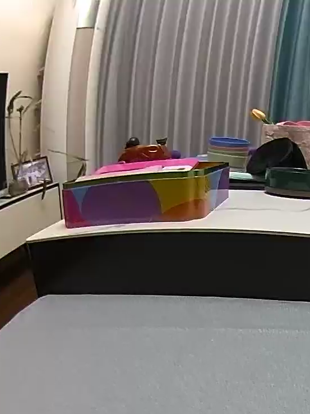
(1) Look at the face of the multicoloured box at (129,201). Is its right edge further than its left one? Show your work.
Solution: Normal (right, down, forward): x=-0.36, y=0.17, z=-0.92
Result: No.
